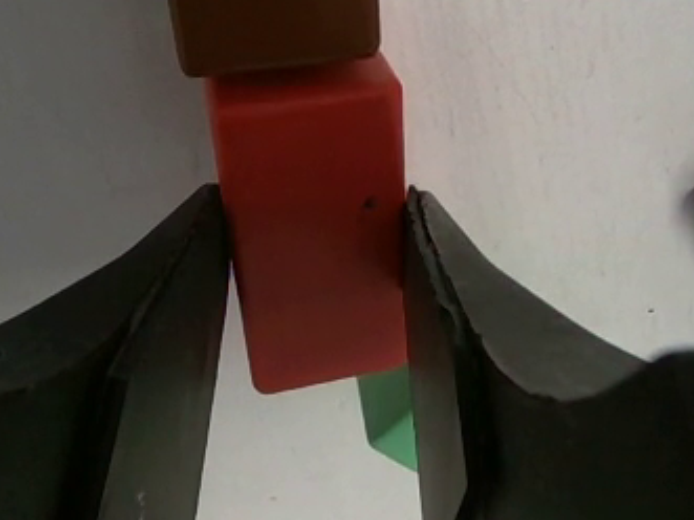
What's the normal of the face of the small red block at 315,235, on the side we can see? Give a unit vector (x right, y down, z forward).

(0.16, 0.59, -0.79)

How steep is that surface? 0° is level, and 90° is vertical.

2 deg

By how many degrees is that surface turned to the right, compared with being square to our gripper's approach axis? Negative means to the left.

10

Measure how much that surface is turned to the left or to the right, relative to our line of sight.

9 deg right

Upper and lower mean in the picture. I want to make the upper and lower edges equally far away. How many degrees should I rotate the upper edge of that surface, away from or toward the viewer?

Turn it 35 deg away from the viewer

